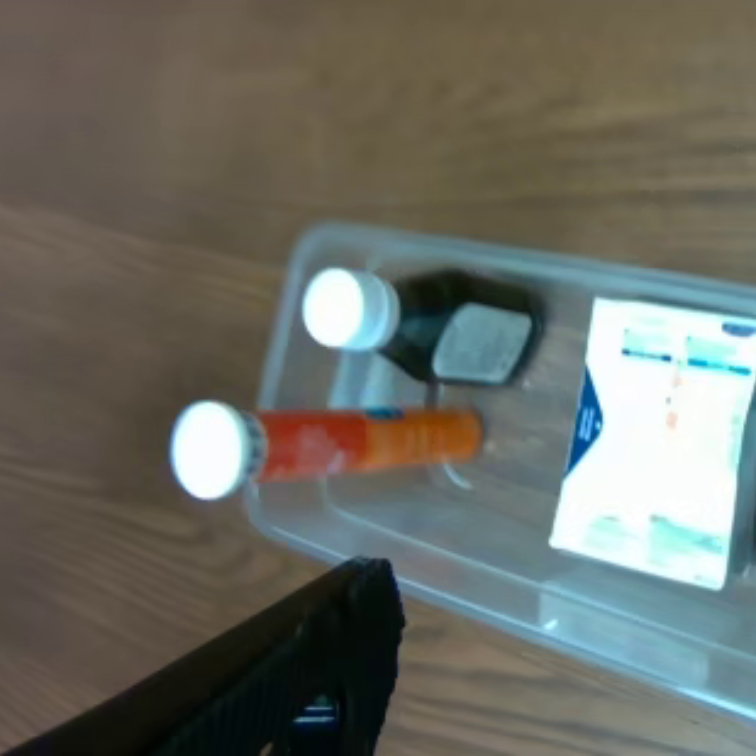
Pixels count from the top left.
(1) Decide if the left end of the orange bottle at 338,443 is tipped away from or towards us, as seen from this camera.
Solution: towards us
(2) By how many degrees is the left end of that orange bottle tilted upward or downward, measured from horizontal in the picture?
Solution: 5 degrees downward
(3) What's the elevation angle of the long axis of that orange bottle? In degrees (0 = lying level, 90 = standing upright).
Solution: 86 degrees
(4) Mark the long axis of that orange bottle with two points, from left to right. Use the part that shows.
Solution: 171,457 and 481,431
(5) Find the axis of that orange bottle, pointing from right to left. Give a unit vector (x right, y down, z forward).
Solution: [-0.72, -0.01, -0.70]
